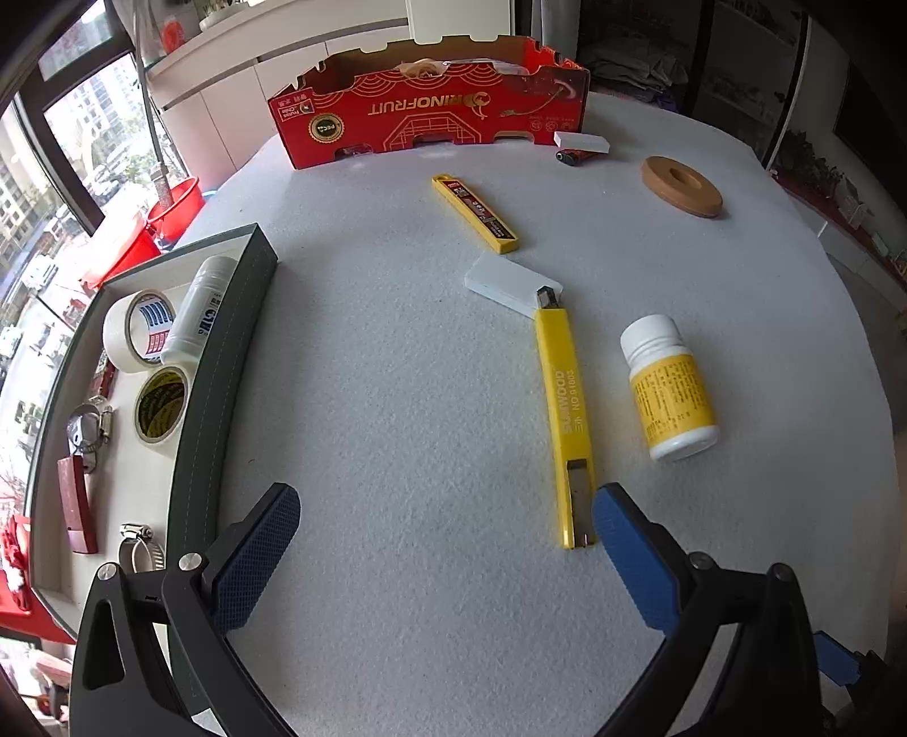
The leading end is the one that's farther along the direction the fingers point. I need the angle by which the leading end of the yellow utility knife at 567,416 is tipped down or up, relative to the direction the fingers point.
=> 53° up
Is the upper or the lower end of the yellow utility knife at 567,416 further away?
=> upper
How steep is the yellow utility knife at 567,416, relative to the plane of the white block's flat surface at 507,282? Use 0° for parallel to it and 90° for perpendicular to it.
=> 1°
